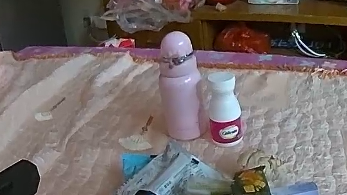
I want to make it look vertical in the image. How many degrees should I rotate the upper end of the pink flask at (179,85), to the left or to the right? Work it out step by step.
Ends: upper (174,31); lower (186,140)
Result: turn it right by 6°

